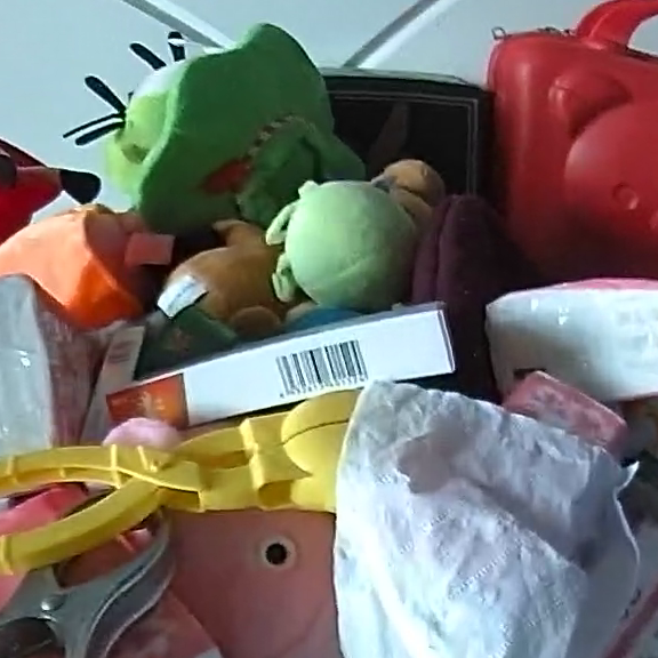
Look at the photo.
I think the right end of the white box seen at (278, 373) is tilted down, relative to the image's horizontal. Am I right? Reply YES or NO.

NO

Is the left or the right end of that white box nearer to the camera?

the right end

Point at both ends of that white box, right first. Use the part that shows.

(449, 336) and (110, 422)

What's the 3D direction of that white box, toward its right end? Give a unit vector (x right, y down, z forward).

x=0.95, y=-0.26, z=-0.19

